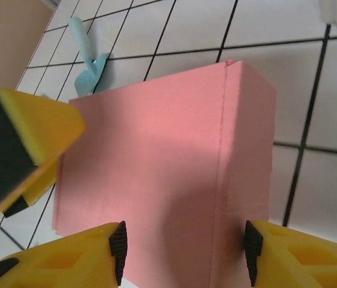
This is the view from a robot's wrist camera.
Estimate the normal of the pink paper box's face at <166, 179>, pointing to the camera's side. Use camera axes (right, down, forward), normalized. x=-0.69, y=-0.11, z=-0.72
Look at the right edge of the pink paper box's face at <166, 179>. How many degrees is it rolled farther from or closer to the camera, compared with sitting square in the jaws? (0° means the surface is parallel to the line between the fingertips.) 40° closer
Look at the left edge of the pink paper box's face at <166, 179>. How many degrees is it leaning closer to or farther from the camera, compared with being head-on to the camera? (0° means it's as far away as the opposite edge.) 44° farther
